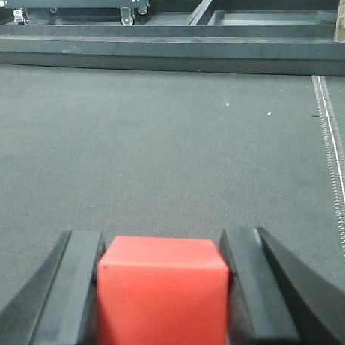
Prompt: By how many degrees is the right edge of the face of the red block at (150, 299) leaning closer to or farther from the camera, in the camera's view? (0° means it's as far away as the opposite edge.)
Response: 0 degrees

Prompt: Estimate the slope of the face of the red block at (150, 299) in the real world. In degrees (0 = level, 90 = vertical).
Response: 57 degrees

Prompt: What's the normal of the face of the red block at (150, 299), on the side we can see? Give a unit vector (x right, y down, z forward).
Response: (0.06, 0.07, -1.00)

